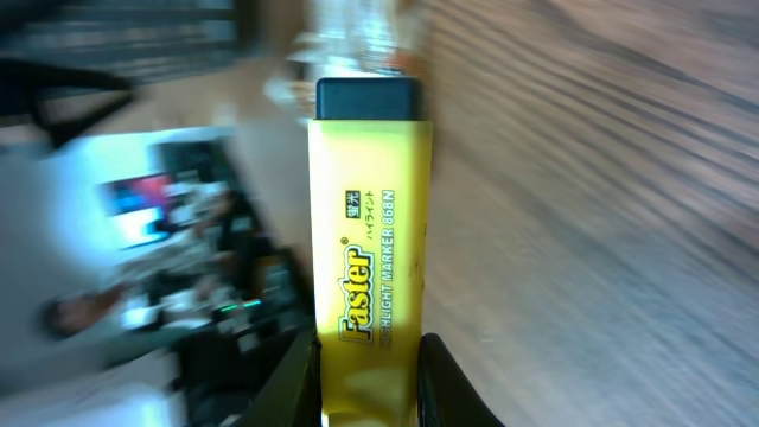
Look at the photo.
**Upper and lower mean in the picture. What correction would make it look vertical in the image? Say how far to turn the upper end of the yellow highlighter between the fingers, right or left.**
Turn it right by 1 deg.

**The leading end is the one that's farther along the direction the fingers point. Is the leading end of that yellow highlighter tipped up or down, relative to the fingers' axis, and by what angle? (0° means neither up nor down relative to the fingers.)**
Up by 74 deg.

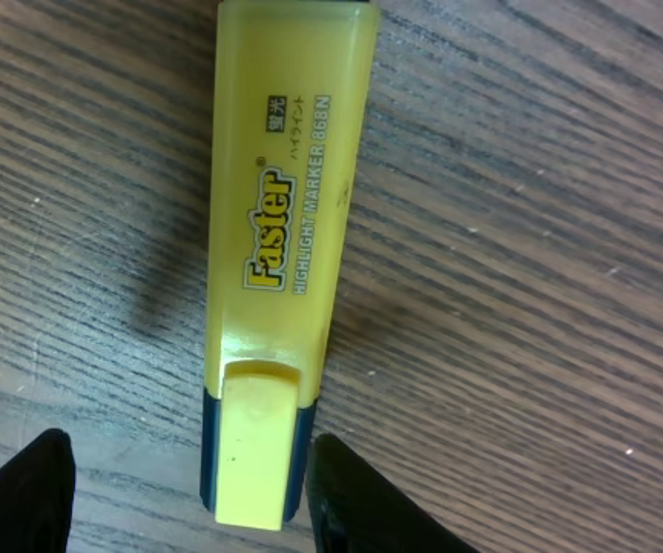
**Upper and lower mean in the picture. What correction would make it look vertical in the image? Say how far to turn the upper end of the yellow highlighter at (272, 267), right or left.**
Turn it left by 6 deg.

